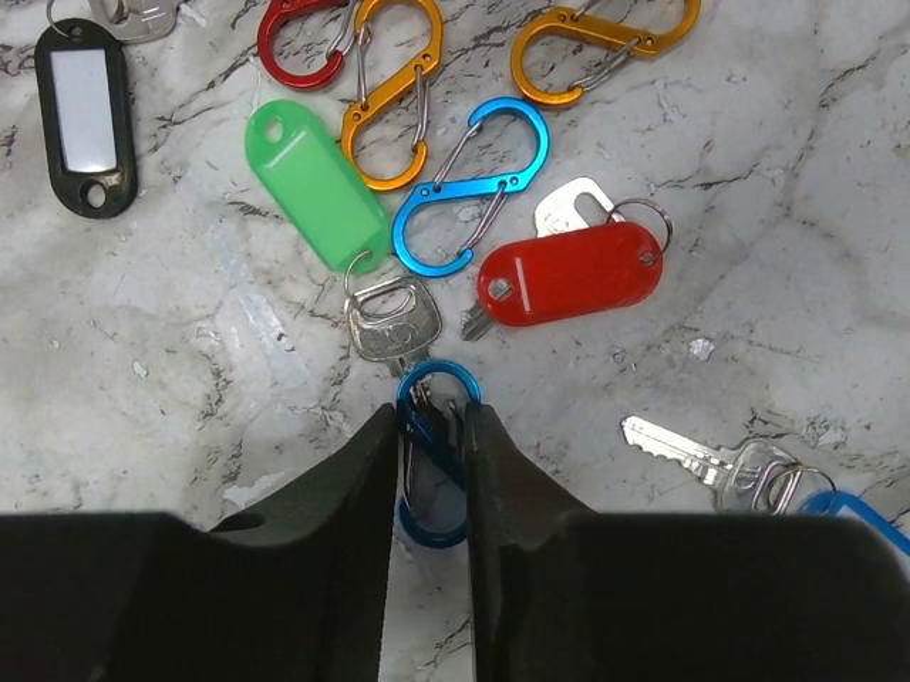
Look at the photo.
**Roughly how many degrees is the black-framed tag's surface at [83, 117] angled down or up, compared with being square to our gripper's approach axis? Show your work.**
Normal (right, down, forward): [-0.02, 0.11, -0.99]
Fingers: [0.00, -0.76, 0.65]
Result: 43° up

